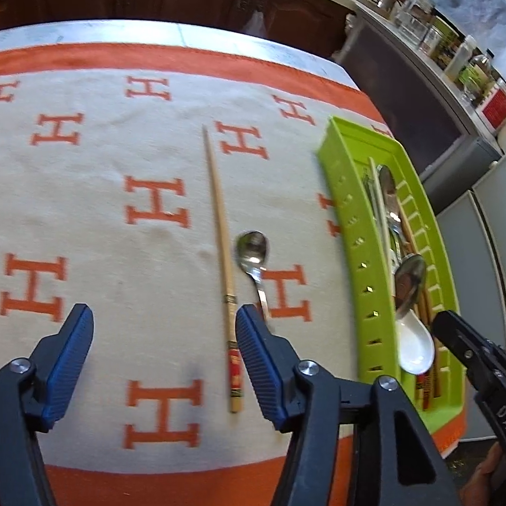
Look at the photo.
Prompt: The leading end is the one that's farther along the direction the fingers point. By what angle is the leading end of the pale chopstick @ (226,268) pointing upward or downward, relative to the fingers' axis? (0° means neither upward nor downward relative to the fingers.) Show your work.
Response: Ends: upper (206,125); lower (235,412)
Axis, lower to upper (right, down, forward): (-0.15, -0.92, 0.37)
Fingers: (-0.31, -0.31, 0.90)
Result: Up by 49°.

